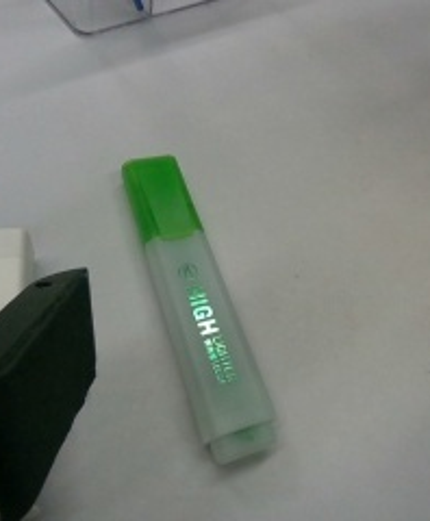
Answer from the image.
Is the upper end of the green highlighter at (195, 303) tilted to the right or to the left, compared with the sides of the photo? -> Left.
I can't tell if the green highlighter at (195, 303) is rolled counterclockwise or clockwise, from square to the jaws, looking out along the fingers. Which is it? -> CCW.
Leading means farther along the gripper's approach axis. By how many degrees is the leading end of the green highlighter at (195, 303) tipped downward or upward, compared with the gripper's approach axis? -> Up by 45 deg.
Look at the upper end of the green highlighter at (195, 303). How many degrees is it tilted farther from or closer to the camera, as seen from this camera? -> Farther by 25 deg.
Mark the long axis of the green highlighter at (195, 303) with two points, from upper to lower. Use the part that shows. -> (147, 155) and (245, 457)
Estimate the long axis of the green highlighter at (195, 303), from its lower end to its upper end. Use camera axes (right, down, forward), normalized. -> (-0.31, -0.84, 0.44)
